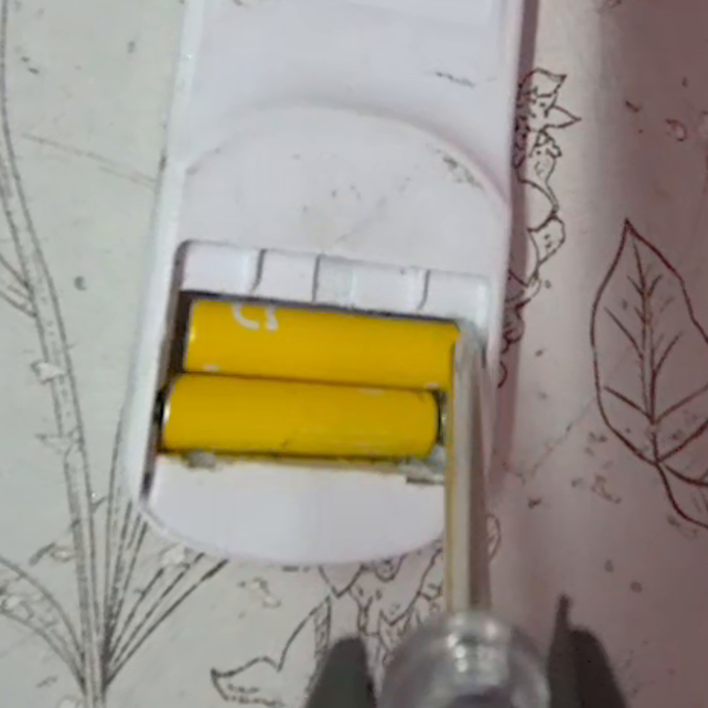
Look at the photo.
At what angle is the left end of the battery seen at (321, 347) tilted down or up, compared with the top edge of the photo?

Up by 6°

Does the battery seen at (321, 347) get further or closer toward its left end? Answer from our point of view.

Closer

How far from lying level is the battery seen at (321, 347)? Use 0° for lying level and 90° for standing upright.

0°

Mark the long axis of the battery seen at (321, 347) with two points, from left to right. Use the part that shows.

(183, 333) and (455, 360)

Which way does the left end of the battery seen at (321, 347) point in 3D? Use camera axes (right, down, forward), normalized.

[-0.96, -0.10, -0.25]

